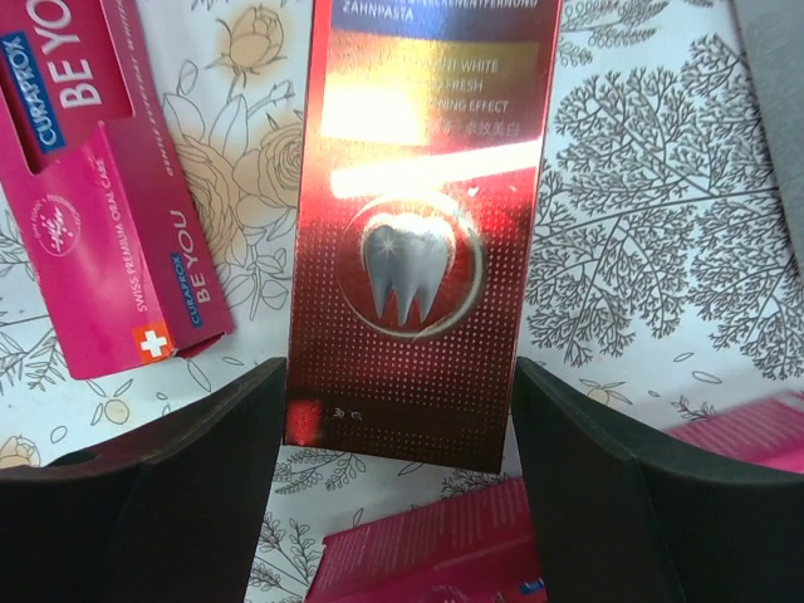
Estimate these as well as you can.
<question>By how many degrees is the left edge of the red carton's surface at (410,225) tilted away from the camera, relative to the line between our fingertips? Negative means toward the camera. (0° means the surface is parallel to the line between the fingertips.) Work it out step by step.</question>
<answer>Normal (right, down, forward): x=-0.09, y=0.17, z=-0.98
Line between the fingertips: x=1.00, y=0.00, z=-0.01
Result: 5</answer>
